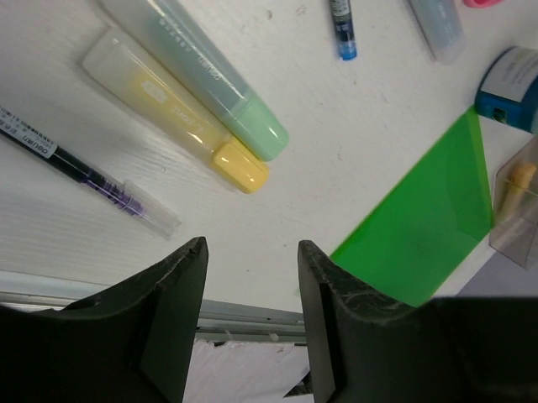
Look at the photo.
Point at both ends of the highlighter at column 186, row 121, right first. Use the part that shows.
column 261, row 185 and column 95, row 44
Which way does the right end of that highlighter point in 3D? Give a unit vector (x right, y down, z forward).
(0.59, 0.49, 0.64)
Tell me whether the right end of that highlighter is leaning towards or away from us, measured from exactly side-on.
away
